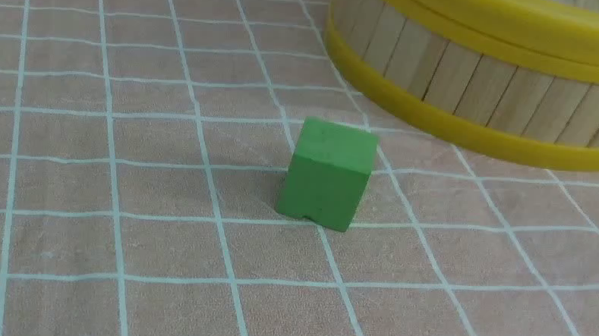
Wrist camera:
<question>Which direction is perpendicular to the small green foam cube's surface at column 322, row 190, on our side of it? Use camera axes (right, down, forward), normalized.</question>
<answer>[-0.17, 0.50, -0.85]</answer>
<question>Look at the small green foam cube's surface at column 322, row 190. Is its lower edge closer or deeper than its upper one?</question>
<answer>deeper</answer>
